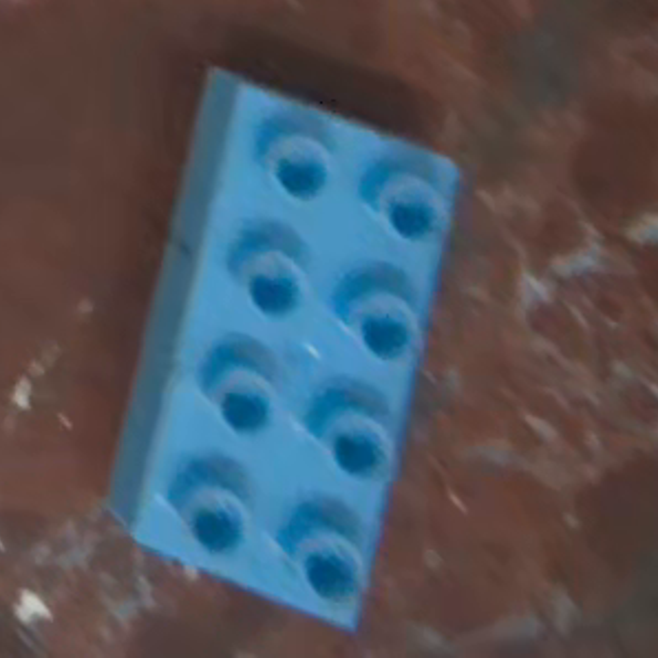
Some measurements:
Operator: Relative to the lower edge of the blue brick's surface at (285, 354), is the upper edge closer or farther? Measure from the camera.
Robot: closer
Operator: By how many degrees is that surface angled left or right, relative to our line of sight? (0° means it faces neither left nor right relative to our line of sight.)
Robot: right by 28°
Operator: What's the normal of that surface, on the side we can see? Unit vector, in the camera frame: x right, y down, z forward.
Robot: x=0.46, y=0.33, z=-0.83
